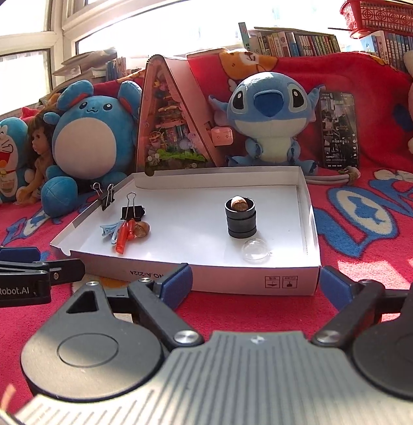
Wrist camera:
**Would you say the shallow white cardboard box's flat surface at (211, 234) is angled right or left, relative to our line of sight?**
Left

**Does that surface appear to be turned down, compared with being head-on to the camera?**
No

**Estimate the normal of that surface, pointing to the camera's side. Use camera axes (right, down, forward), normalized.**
(-0.15, -0.85, -0.50)

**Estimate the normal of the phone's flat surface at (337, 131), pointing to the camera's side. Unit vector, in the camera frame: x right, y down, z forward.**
(-0.25, 0.13, -0.96)

